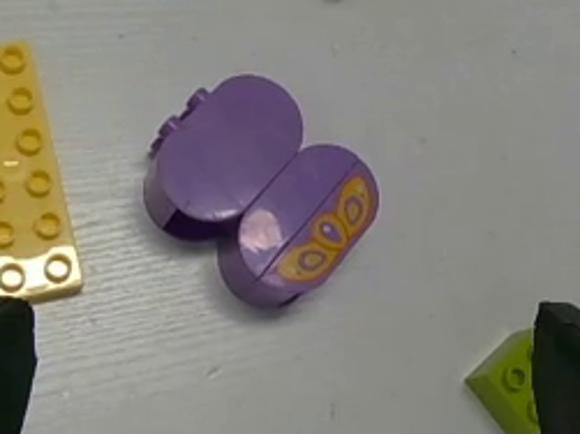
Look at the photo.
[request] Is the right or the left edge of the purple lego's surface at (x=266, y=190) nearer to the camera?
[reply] The left edge
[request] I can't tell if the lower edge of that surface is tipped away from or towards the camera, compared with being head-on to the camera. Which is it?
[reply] Towards
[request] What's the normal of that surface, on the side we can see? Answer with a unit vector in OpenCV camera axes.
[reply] (0.29, -0.26, -0.92)
